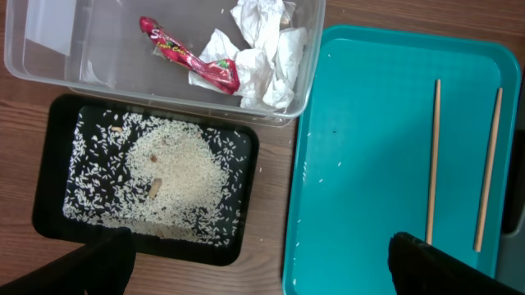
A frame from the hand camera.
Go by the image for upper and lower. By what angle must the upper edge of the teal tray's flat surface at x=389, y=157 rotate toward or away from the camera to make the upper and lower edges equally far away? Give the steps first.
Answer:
Normal (right, down, forward): [0.02, 0.01, -1.00]
Result: Turn it away from the camera by 3 degrees
